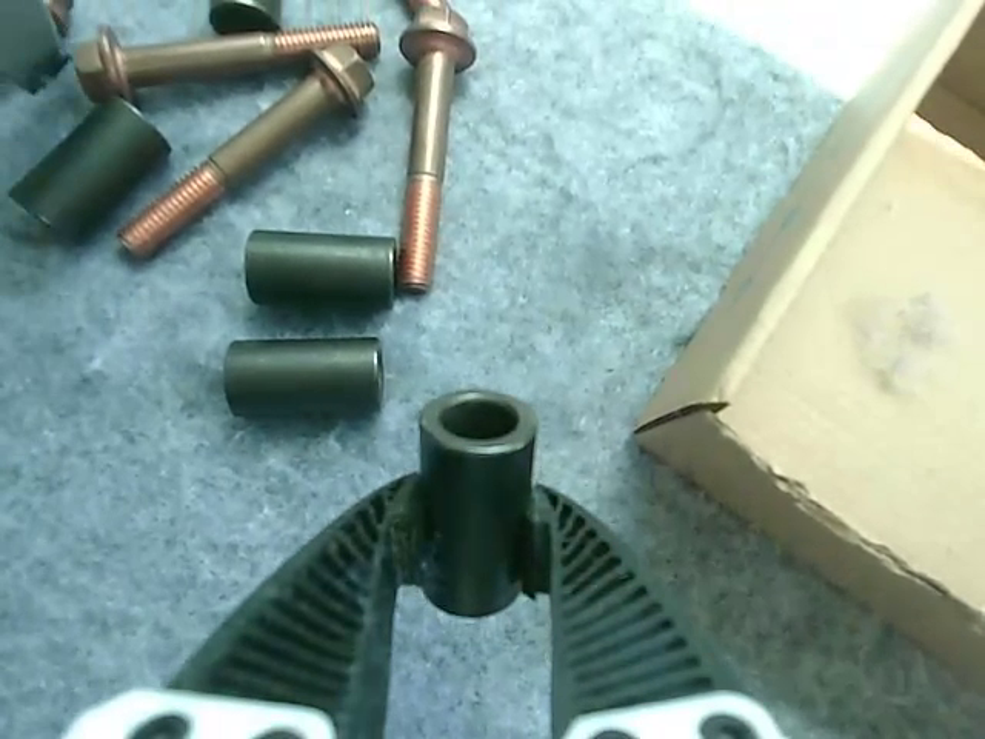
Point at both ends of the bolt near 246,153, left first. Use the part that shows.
126,249 and 362,59
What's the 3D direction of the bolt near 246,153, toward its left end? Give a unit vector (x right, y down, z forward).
[-0.73, 0.67, -0.13]
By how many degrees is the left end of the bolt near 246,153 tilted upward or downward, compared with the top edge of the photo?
Down by 39°
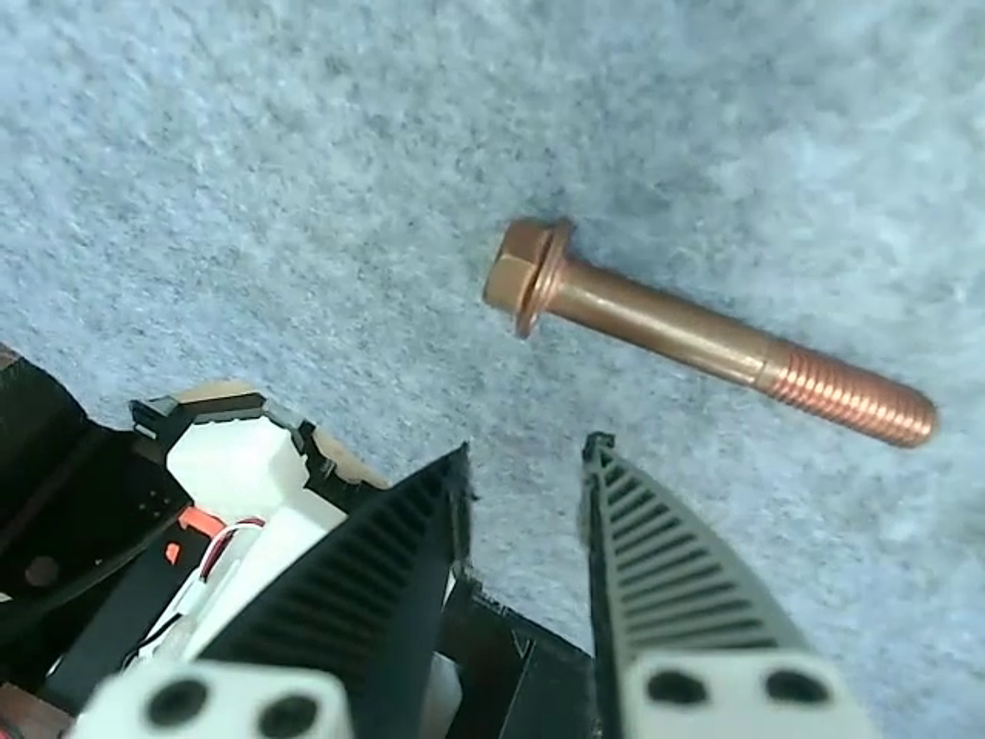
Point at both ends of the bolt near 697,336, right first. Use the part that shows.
936,429 and 495,258
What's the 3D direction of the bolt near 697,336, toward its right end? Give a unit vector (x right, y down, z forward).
[0.92, 0.37, -0.08]
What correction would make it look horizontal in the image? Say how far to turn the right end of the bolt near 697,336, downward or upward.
Turn it up by 21°
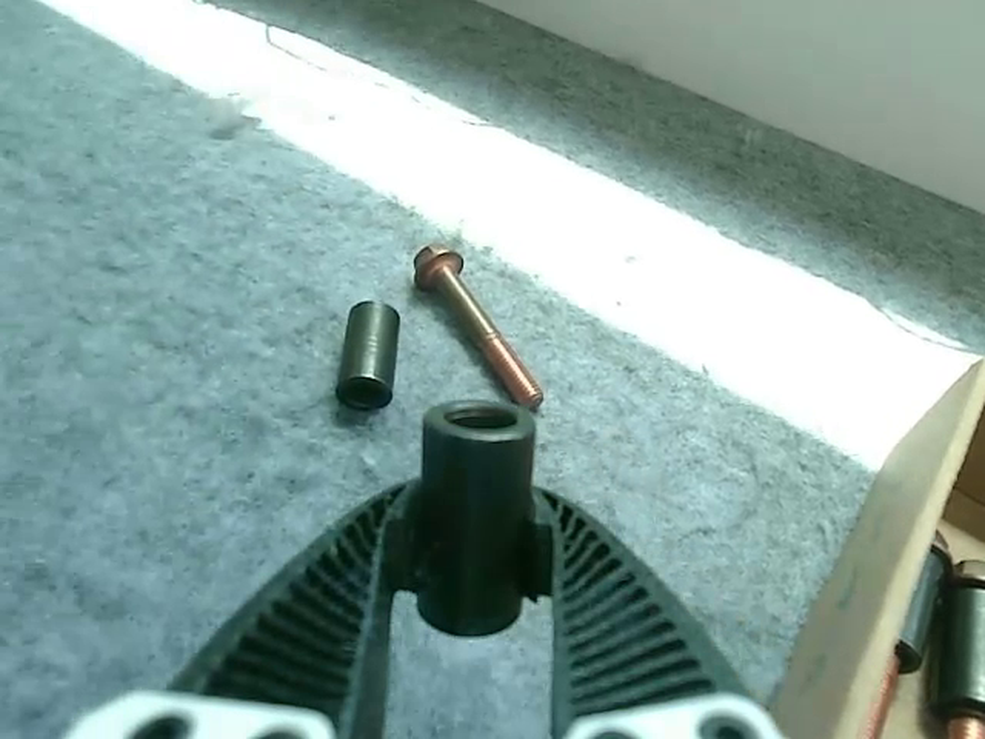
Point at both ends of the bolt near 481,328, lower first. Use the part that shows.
538,406 and 423,247
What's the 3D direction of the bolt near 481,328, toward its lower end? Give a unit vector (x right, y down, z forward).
[0.52, 0.73, -0.45]
